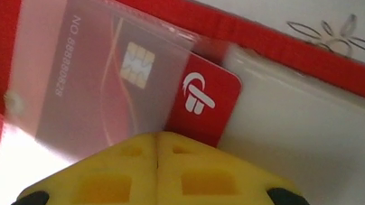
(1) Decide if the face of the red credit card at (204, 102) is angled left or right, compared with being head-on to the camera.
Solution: left
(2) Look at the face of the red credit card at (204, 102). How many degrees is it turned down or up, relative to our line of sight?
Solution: 25° down
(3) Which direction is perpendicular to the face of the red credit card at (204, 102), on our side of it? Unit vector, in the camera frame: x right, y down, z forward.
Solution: x=-0.37, y=0.39, z=-0.84
